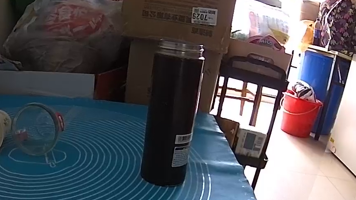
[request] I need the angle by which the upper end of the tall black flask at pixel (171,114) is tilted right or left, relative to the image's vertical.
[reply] Right by 8 degrees
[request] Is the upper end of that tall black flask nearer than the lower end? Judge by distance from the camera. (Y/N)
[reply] Y
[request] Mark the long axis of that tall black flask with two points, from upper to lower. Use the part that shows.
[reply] (180,42) and (161,186)
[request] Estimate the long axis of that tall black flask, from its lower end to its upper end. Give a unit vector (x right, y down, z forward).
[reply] (0.13, -0.96, -0.23)
